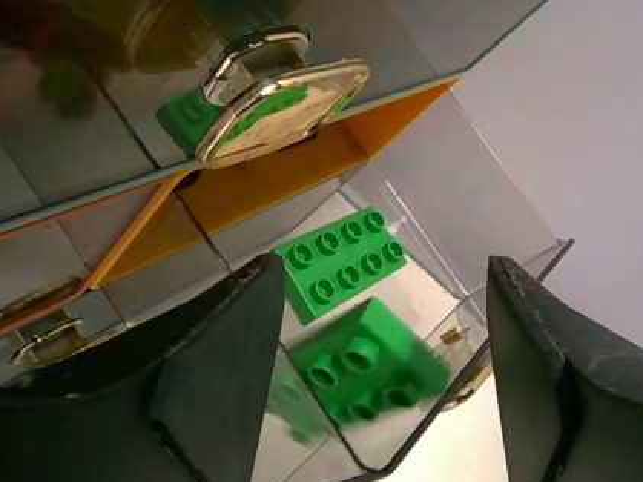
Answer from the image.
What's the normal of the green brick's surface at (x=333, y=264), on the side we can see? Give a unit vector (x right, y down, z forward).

[0.52, -0.48, -0.71]

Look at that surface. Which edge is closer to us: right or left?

Left.

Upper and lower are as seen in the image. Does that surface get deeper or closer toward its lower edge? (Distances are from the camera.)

Closer.

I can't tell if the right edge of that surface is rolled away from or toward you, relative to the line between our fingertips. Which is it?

Away.

